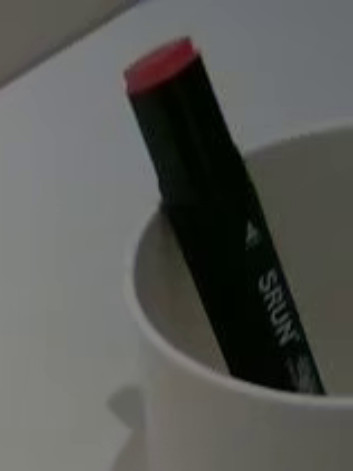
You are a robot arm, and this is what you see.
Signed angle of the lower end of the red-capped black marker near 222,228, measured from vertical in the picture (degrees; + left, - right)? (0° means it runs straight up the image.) -22
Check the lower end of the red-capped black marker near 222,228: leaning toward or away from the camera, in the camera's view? away
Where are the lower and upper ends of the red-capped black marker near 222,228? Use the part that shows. 291,403 and 152,51
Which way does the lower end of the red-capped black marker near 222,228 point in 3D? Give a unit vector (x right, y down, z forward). x=0.38, y=0.87, z=0.30
